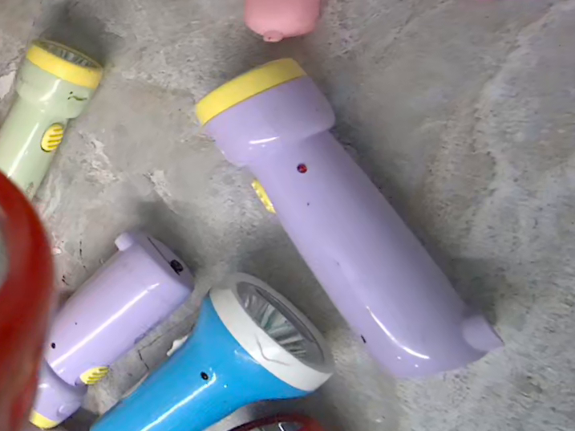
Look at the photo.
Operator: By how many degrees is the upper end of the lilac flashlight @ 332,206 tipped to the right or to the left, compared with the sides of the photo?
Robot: Left by 34°.
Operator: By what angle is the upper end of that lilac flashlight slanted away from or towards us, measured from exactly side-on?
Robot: Towards by 4°.
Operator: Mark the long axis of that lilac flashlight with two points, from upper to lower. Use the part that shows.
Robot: 242,75 and 445,372
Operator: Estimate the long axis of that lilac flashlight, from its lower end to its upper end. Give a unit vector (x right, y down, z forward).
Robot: [-0.45, -0.89, -0.05]
